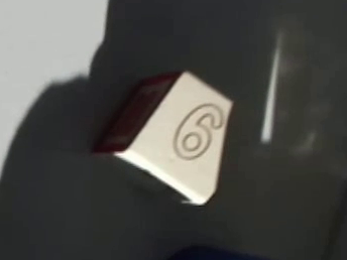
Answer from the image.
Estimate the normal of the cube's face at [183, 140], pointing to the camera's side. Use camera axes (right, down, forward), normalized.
(0.42, 0.00, -0.91)

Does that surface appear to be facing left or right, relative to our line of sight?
right

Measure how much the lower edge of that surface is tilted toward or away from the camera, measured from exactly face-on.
away by 1°

